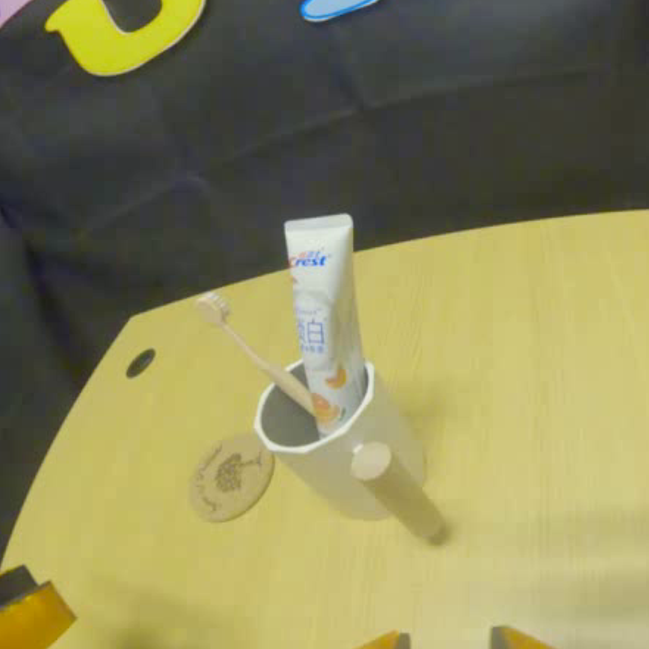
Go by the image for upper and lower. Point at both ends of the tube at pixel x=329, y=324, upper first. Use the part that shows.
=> x=317, y=216 and x=346, y=432
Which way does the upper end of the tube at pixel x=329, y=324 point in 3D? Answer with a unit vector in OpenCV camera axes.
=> [-0.13, -0.98, -0.17]
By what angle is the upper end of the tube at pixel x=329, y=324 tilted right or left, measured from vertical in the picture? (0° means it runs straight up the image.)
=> left by 8°
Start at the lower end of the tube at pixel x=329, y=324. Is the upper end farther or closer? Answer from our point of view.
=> closer
